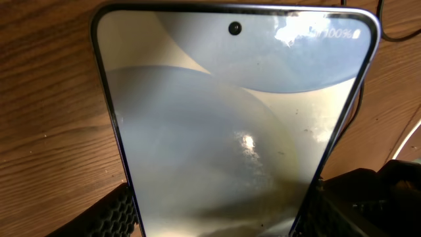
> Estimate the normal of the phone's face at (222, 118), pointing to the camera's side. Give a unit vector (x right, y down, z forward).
[-0.01, 0.53, -0.85]
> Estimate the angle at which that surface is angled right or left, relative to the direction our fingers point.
0°
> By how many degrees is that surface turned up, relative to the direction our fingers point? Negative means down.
-6
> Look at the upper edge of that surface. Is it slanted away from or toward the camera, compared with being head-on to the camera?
toward
